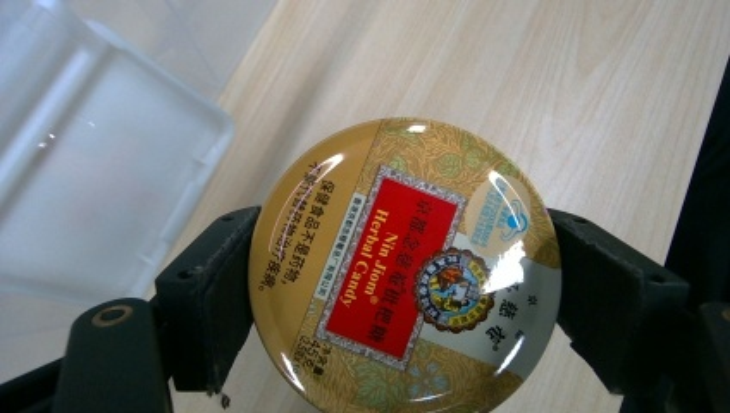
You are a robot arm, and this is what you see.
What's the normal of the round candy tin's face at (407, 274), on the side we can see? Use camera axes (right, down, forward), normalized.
x=-0.01, y=-0.07, z=-1.00
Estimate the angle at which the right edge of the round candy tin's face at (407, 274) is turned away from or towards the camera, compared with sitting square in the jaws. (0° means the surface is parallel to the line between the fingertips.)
1° towards the camera
